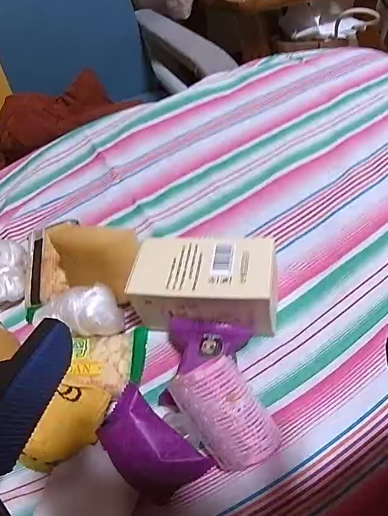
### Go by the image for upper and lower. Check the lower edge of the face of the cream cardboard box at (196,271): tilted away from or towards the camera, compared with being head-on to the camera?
Towards

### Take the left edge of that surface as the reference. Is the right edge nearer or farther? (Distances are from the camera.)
Nearer

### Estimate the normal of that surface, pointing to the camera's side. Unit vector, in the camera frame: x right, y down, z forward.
x=-0.22, y=-0.60, z=-0.77

